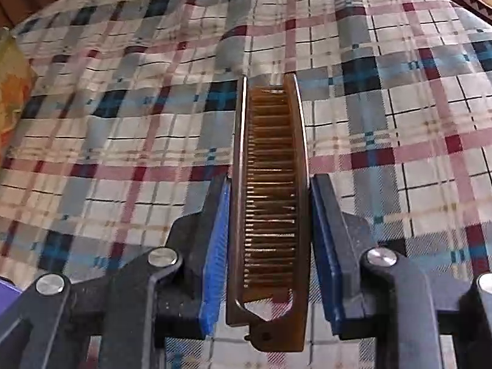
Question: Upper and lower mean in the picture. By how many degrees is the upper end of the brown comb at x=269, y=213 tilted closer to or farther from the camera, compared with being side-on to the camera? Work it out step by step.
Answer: Ends: upper x=271, y=73; lower x=267, y=352
Axis, lower to upper (right, down, forward): [0.04, -0.94, 0.33]
Result: farther by 17 deg

